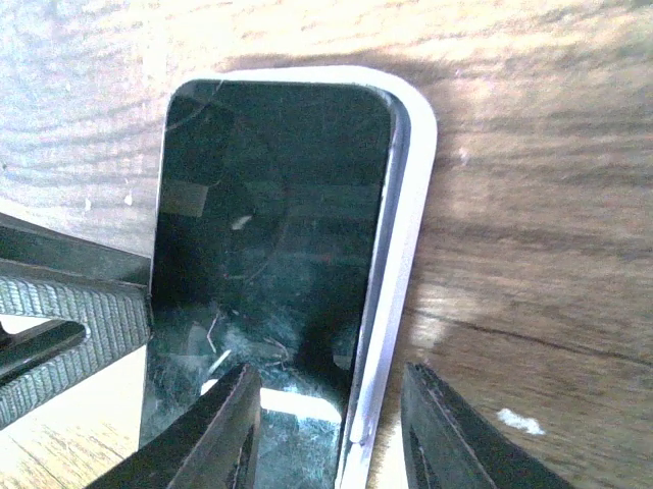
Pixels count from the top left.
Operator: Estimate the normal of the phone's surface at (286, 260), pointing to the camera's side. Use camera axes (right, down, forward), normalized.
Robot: (-0.45, 0.06, -0.89)
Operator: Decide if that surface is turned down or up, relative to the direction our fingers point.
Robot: Up
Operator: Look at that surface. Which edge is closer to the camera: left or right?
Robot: Right
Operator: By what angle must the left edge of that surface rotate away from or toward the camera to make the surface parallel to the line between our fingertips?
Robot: Turn it toward the camera by 26 deg
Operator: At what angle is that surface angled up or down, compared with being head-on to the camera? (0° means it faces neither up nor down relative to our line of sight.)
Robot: Down by 7 deg
